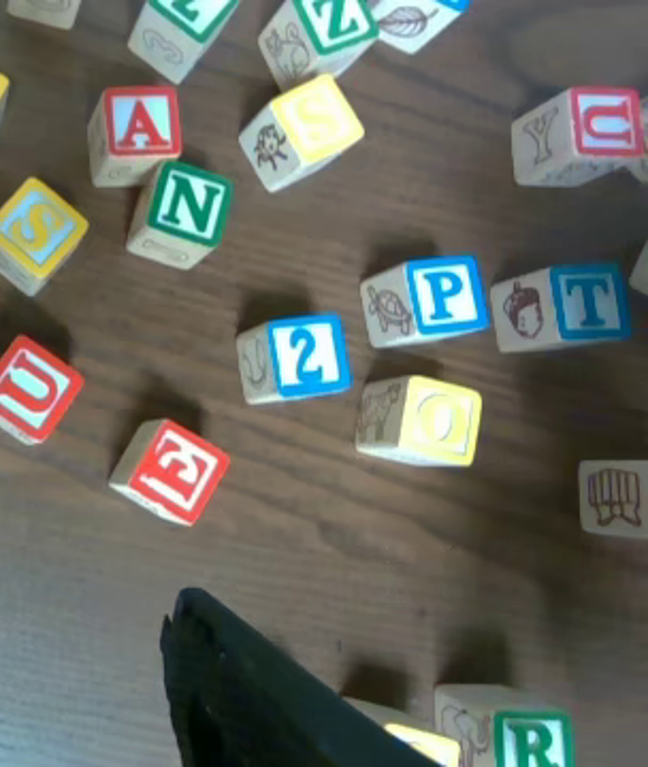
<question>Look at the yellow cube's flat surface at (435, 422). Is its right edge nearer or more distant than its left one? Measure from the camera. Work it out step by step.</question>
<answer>Normal (right, down, forward): (0.49, -0.09, -0.87)
Result: More distant.</answer>
